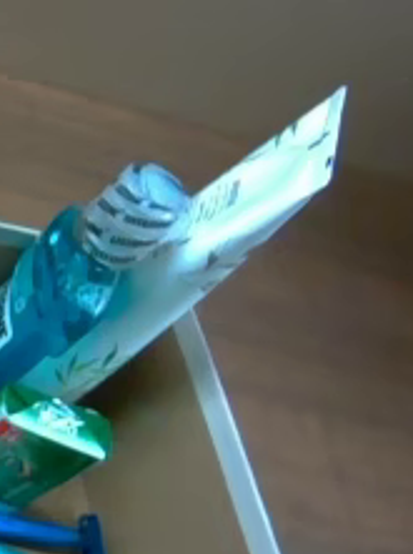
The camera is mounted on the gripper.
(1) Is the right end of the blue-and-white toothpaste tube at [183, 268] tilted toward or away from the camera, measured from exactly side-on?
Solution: Toward the camera.
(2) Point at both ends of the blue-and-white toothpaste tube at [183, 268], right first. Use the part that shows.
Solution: [356, 96] and [45, 406]
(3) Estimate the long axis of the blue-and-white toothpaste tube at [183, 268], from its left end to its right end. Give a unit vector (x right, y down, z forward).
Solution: [0.66, -0.74, -0.15]
